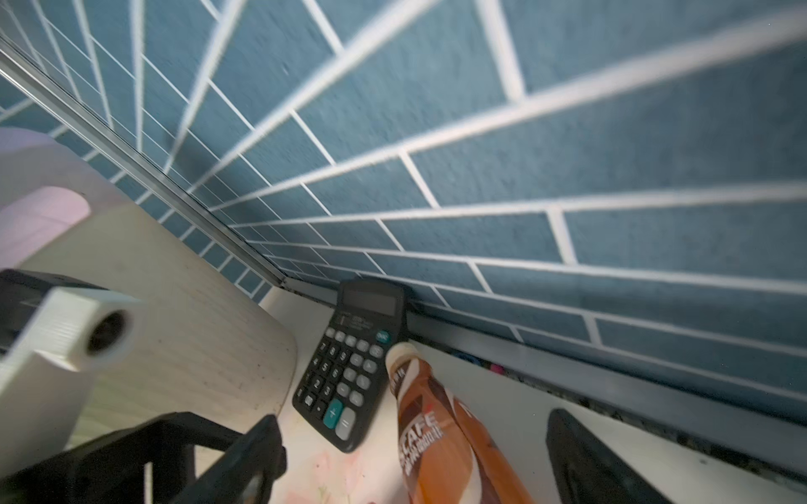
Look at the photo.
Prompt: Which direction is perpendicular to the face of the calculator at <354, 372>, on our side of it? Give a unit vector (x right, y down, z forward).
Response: [-0.59, -0.54, -0.60]

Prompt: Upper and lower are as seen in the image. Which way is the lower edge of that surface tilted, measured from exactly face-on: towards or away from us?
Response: Towards us.

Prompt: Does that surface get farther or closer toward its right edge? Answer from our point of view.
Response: Closer.

